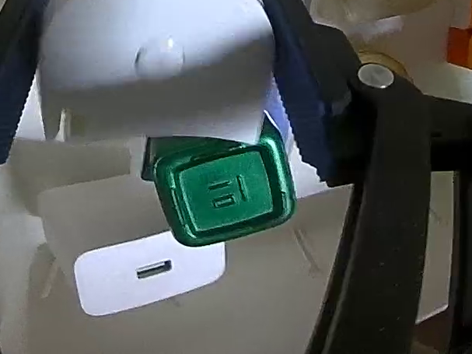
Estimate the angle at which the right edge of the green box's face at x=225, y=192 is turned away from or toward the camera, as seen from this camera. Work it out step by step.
Normal (right, down, forward): (0.20, 0.41, -0.89)
Result: 11° away
